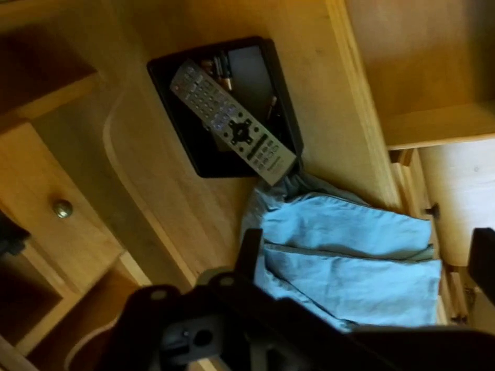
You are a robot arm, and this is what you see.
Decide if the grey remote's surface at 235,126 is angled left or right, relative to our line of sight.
Left.

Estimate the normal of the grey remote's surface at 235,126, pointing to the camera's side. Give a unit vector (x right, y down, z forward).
(-0.42, 0.12, -0.90)

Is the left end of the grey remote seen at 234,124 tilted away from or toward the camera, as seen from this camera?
Away.

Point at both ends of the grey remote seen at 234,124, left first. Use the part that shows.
178,68 and 285,176

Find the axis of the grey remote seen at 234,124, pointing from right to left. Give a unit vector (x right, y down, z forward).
(-0.68, -0.70, 0.23)

